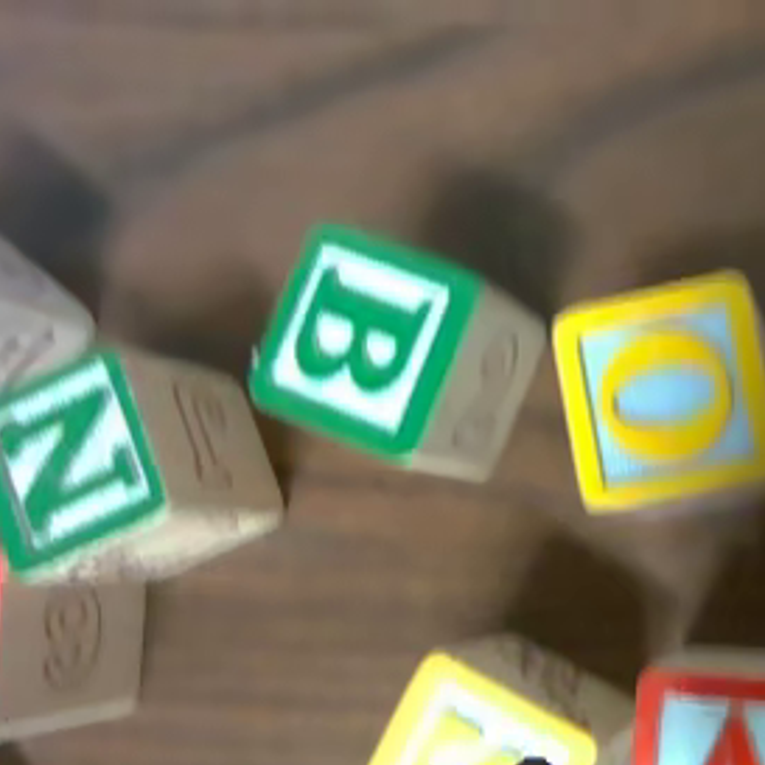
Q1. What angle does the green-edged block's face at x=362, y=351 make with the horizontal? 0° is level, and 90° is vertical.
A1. 1°

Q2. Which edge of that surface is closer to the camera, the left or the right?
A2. right

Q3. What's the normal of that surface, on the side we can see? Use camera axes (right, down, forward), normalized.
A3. [-0.47, -0.17, -0.87]

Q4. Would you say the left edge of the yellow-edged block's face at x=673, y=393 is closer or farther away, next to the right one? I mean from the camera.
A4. farther away

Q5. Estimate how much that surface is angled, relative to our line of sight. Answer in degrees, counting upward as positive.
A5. 10

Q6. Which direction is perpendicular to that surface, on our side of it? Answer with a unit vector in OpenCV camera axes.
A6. [-0.47, -0.17, -0.87]

